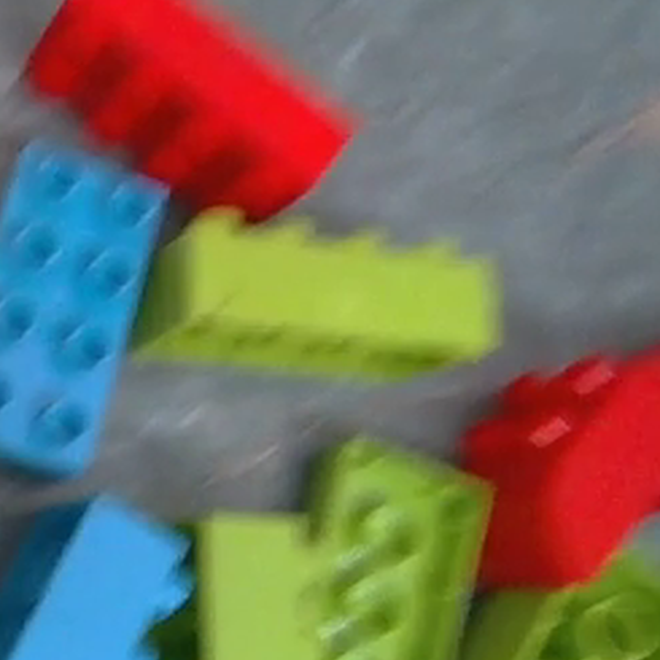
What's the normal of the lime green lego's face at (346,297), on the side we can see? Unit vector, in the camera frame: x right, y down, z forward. [0.53, -0.23, -0.82]
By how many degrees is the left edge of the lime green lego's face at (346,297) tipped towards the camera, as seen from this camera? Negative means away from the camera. 34
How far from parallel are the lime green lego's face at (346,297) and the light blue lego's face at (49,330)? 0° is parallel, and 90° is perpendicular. 1 deg
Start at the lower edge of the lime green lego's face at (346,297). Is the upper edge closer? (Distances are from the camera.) nope
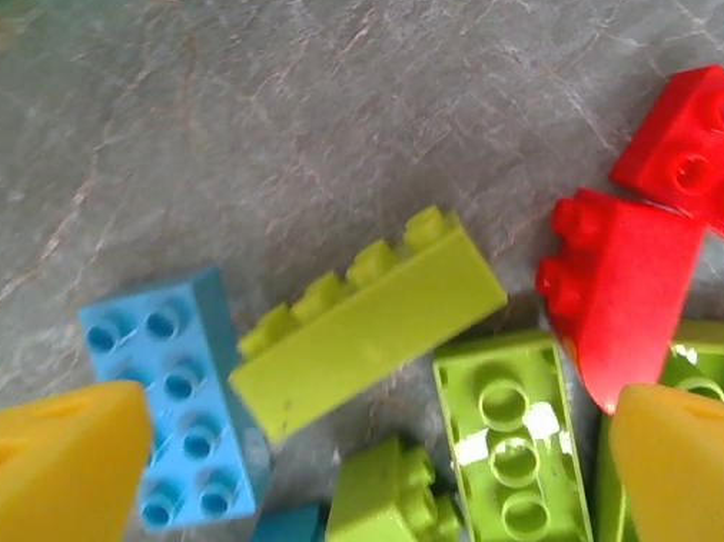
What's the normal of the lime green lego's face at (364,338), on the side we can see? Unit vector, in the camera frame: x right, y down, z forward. [-0.10, 0.24, -0.97]
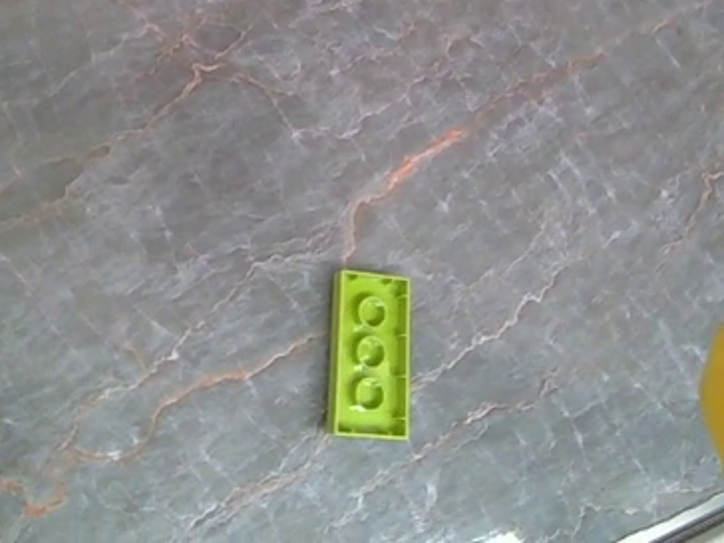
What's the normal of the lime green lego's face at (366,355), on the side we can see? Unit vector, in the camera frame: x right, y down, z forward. [0.36, -0.16, -0.92]
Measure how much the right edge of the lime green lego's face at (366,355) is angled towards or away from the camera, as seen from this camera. away from the camera by 22 deg
